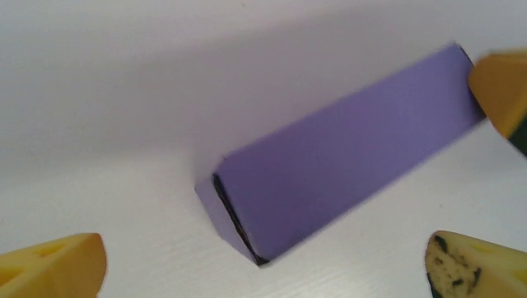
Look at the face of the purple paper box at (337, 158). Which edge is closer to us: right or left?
Left

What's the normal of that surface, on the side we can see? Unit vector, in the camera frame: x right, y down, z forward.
[0.27, -0.13, -0.95]

